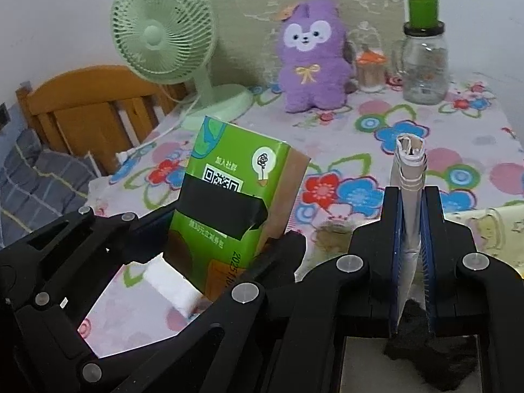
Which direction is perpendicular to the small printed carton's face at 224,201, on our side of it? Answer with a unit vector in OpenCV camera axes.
(-0.58, -0.11, -0.80)

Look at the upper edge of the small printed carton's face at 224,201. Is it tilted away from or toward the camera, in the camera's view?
away

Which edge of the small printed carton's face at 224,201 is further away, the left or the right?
left

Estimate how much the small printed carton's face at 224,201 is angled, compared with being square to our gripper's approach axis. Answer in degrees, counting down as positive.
-35

